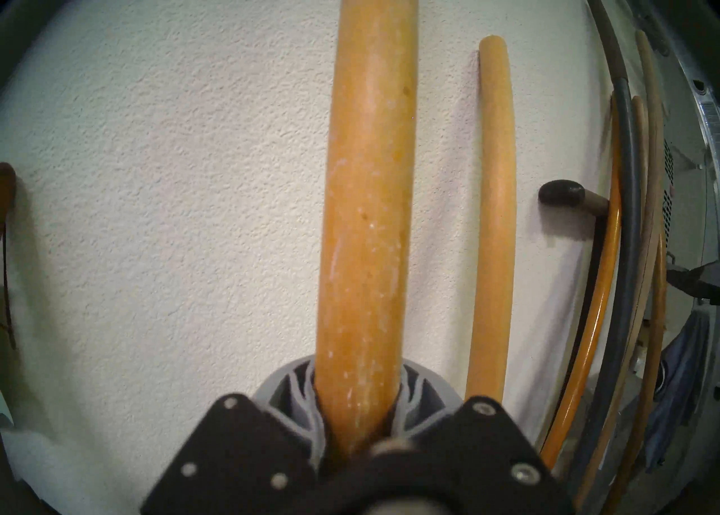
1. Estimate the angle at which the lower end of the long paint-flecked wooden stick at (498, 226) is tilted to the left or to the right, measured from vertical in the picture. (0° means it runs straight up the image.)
1 degree left
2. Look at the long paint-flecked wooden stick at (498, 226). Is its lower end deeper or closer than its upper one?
closer
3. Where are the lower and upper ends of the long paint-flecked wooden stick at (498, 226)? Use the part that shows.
(484, 402) and (490, 36)
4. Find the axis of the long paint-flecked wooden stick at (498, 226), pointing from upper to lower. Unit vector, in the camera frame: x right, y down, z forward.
(-0.11, 0.98, -0.16)
